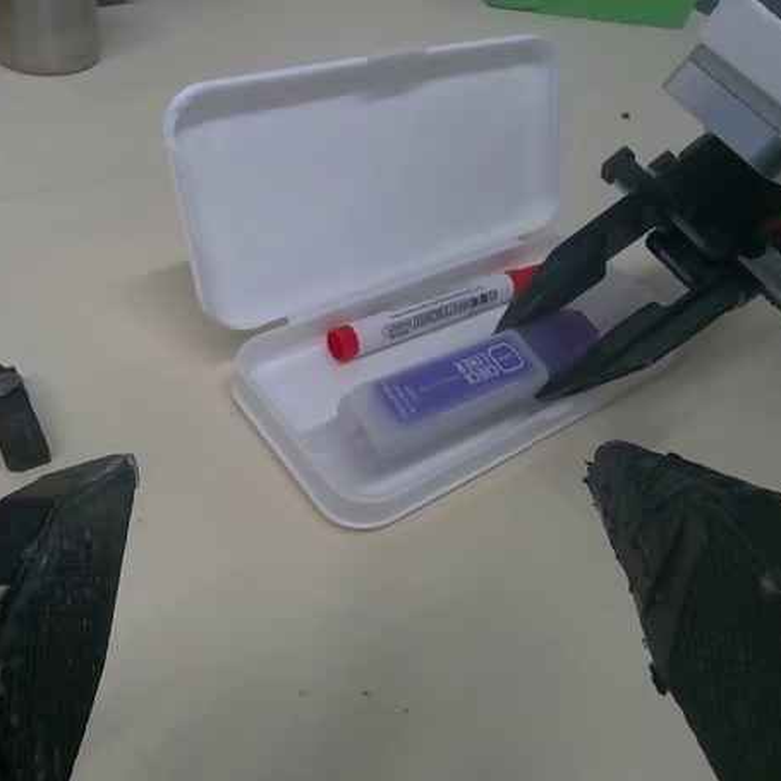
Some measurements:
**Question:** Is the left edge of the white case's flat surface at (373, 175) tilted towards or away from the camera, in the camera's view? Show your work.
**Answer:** Normal (right, down, forward): [0.64, 0.26, -0.73]
Result: towards the camera

